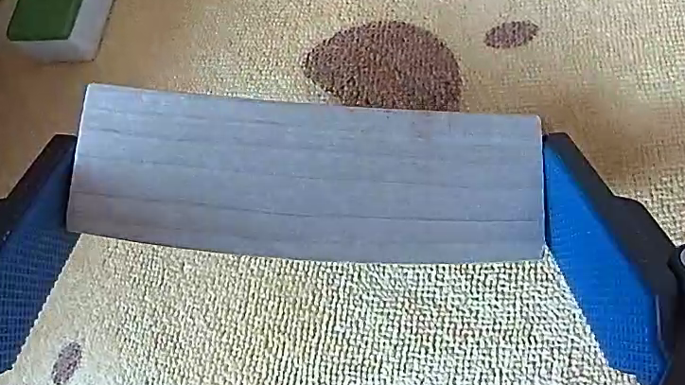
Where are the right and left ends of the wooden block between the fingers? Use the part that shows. (545,188) and (72,156)
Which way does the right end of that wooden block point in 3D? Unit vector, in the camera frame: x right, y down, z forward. (1.00, 0.06, 0.07)
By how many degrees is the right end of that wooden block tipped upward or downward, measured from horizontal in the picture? downward by 4°
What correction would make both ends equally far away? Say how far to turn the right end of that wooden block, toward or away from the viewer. turn it toward the viewer by 1°
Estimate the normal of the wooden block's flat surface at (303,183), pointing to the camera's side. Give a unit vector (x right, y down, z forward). (0.08, -0.09, -0.99)
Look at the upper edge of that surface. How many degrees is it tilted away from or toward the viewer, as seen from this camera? away from the viewer by 6°
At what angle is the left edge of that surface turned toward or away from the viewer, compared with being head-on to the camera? toward the viewer by 1°
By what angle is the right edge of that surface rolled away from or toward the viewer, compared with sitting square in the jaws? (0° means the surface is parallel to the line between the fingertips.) away from the viewer by 1°
